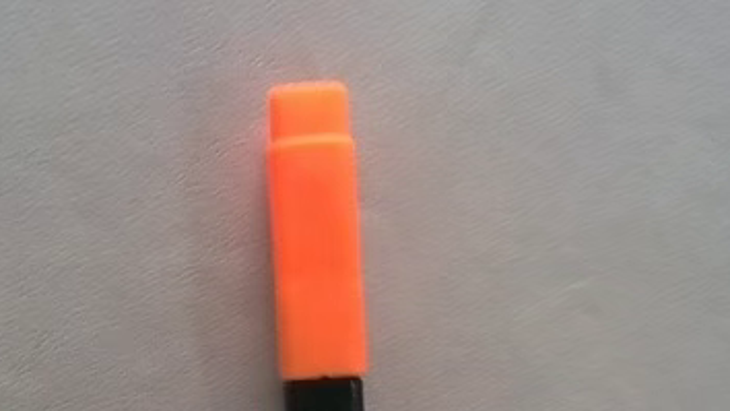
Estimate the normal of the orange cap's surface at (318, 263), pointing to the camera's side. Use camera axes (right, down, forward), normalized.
x=0.13, y=-0.34, z=-0.93
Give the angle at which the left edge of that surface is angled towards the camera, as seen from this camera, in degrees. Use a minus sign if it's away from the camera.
5
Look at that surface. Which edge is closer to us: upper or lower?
lower
